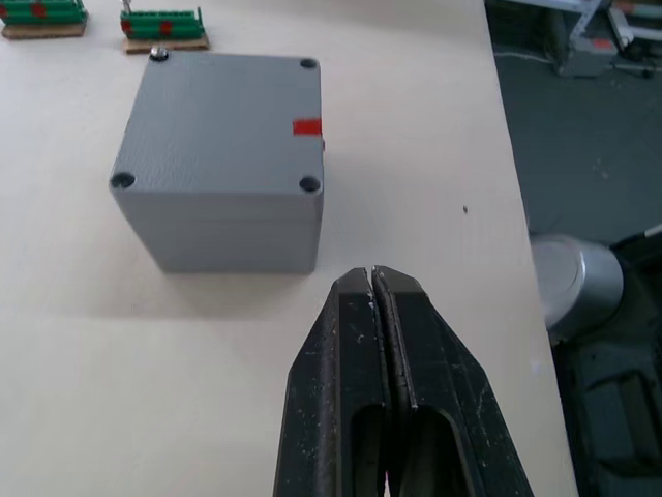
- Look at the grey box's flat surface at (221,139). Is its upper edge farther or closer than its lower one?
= Farther
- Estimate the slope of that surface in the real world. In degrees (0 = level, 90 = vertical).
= 1 deg
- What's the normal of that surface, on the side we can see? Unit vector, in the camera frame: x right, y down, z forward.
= (0.08, -0.50, -0.86)
